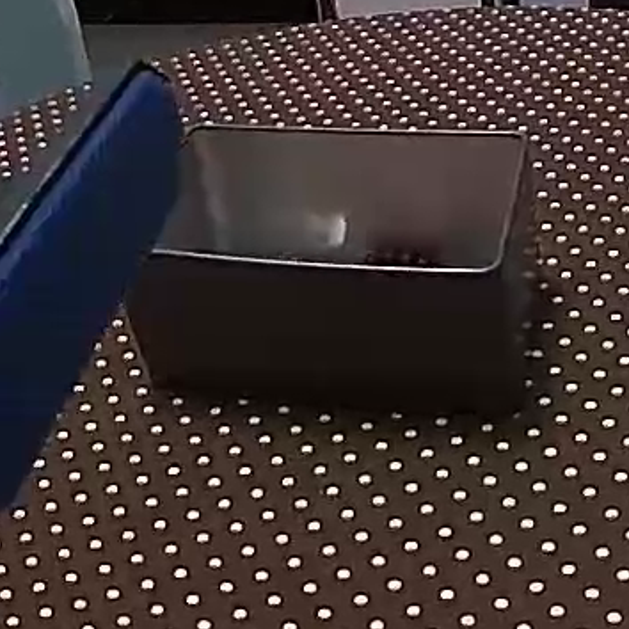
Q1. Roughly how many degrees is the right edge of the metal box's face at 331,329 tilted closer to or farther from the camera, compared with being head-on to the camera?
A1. closer by 15 degrees

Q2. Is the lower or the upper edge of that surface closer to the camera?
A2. upper

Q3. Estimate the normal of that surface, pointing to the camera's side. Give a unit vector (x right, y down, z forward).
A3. (-0.22, 0.64, -0.74)

